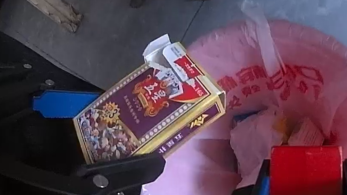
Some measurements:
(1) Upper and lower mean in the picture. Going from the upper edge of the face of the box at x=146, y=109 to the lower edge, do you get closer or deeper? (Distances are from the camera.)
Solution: Closer.
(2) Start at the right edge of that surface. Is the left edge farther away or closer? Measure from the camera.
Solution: Farther away.
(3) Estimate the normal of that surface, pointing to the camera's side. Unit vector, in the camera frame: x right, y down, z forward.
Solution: (-0.34, -0.55, -0.77)
